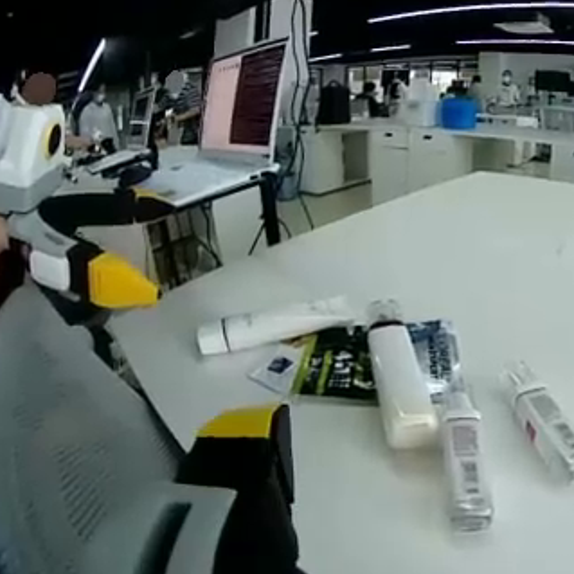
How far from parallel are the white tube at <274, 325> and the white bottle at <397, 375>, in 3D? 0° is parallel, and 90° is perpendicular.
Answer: 71°
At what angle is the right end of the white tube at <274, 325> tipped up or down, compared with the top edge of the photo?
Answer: 13° up
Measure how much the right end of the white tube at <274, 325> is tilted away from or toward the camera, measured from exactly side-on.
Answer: 4° away
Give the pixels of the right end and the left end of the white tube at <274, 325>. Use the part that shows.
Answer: <351, 307> and <197, 342>
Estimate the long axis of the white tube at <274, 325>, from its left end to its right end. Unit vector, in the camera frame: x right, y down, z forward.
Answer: [0.97, -0.20, 0.12]
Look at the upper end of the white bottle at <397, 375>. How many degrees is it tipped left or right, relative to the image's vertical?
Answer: 14° left
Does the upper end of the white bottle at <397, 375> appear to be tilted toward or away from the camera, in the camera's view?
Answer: away
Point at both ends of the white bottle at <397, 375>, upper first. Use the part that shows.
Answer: <380, 301> and <417, 447>
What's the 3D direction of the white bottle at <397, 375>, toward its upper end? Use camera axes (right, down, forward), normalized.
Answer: [0.12, -0.51, 0.85]
